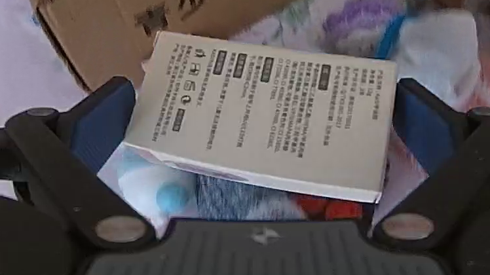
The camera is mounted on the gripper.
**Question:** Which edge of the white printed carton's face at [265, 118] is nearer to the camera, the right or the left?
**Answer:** the right edge

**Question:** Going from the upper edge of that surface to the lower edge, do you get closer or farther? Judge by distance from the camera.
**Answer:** closer

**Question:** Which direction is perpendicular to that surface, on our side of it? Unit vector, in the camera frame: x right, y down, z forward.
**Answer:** x=-0.17, y=-0.30, z=-0.94

